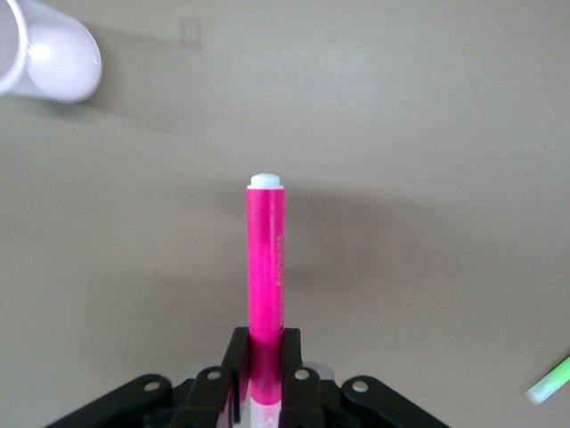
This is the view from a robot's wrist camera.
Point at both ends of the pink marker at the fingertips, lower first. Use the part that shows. (266, 427) and (265, 174)
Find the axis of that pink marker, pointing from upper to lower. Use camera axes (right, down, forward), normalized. x=-0.01, y=0.99, z=0.17
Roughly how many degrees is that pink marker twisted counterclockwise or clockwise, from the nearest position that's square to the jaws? 2° clockwise
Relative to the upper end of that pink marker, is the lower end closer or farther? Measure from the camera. farther
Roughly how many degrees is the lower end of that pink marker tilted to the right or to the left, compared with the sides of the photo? 0°
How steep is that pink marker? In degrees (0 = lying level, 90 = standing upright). 4°
